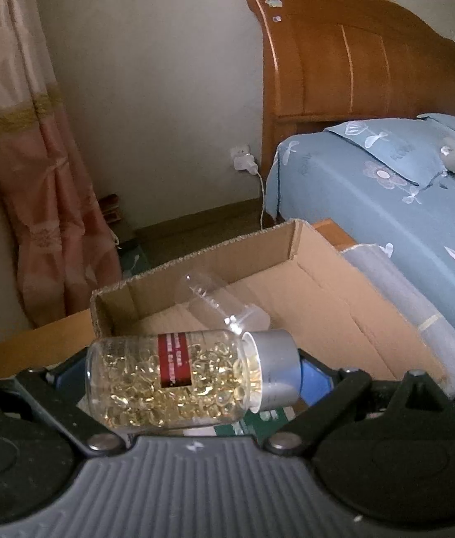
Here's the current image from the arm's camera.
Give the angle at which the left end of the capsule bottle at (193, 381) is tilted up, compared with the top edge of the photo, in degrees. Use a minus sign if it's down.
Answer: -7
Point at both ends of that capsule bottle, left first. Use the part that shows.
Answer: (85, 390) and (299, 363)
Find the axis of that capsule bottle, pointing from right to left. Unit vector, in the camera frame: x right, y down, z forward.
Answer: (-0.97, 0.09, -0.24)
